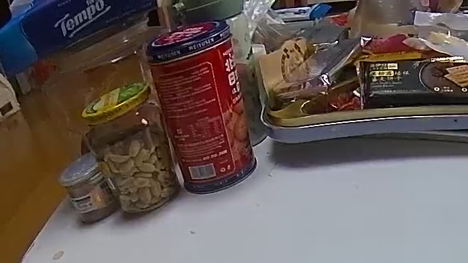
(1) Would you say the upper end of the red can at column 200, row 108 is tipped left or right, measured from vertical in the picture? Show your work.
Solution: Ends: upper column 183, row 26; lower column 221, row 190
Result: left
